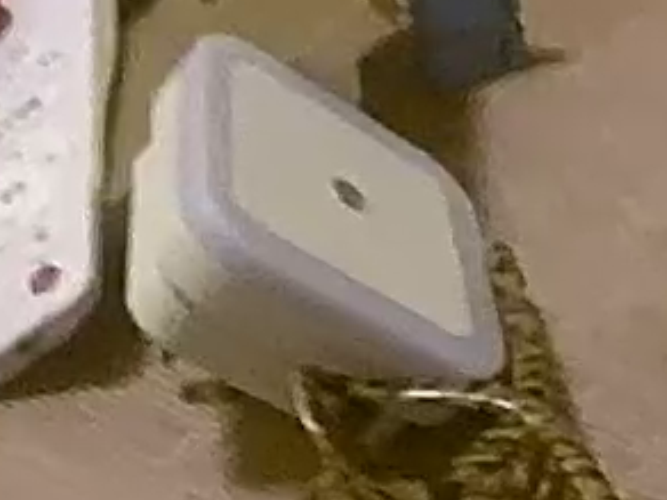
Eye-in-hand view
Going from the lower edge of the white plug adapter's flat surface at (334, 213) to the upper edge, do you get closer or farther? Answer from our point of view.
farther
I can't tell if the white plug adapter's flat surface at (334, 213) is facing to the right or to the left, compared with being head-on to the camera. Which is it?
right
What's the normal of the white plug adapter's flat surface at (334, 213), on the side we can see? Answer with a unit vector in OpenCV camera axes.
[0.55, -0.67, -0.50]
